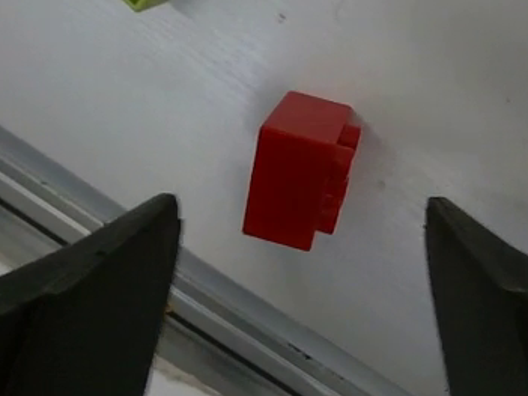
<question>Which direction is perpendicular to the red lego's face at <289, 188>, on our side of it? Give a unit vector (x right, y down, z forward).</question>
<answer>(-0.23, 0.47, -0.85)</answer>
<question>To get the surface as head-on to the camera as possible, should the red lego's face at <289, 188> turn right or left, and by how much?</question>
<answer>turn it right by 12°</answer>
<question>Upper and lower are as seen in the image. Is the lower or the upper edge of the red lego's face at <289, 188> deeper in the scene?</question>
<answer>lower</answer>
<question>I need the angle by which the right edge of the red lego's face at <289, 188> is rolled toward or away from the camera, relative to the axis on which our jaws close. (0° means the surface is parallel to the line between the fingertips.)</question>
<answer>toward by 8°</answer>
